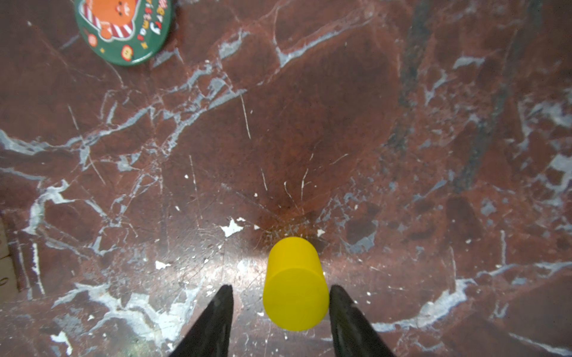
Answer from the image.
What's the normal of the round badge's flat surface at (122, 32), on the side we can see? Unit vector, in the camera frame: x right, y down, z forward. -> x=-0.04, y=0.17, z=-0.99
